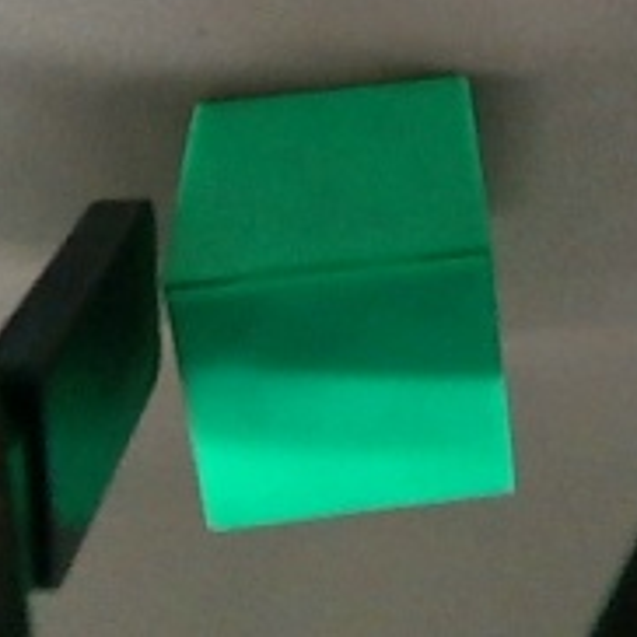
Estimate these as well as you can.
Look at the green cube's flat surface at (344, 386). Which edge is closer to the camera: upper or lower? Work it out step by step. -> Normal (right, down, forward): x=-0.06, y=0.57, z=-0.82
Result: the upper edge
